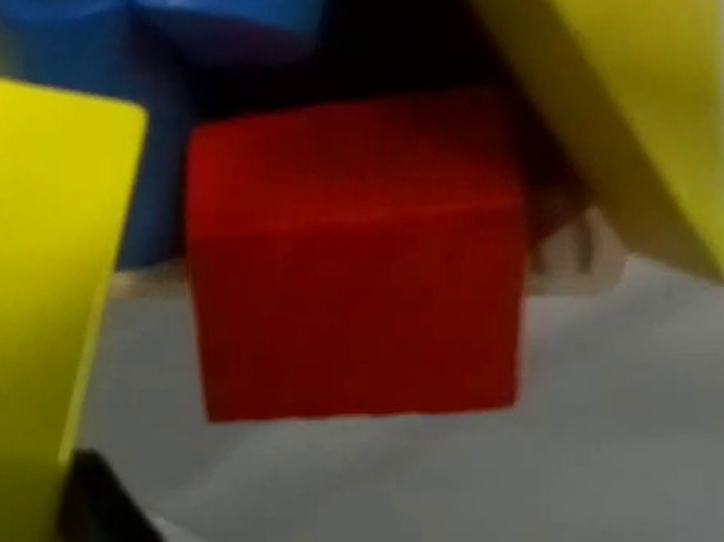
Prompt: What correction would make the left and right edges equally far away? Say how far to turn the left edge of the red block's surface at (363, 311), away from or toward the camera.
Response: turn it away from the camera by 7°

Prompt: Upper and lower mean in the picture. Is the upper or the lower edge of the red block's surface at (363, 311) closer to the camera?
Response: the upper edge

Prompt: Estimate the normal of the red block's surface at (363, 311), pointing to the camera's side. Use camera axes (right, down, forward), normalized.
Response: x=0.11, y=0.48, z=-0.87

